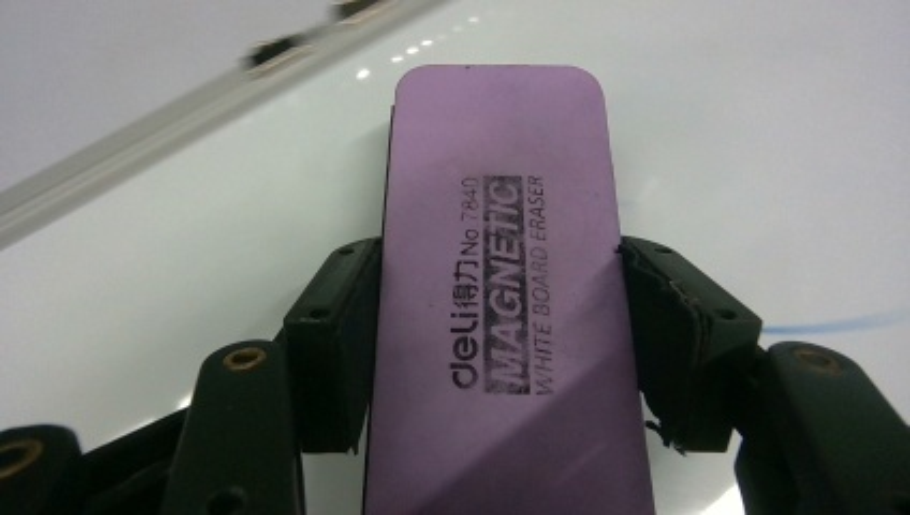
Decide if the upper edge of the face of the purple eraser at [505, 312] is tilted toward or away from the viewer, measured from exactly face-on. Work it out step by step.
Normal (right, down, forward): x=0.00, y=-0.36, z=-0.93
Result: Away from the viewer
